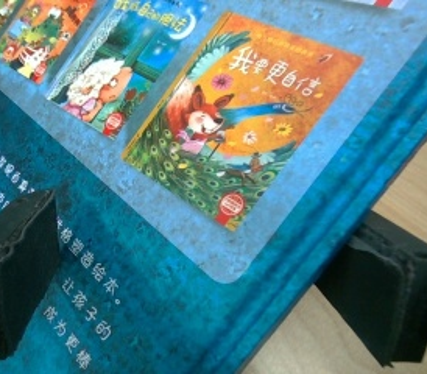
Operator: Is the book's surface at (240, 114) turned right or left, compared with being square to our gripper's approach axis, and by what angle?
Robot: 32 degrees left.
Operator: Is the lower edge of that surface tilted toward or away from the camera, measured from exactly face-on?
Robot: Toward the camera.
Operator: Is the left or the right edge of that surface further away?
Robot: The left edge.
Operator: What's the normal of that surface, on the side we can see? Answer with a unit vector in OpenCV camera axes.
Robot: x=-0.30, y=-0.21, z=-0.93
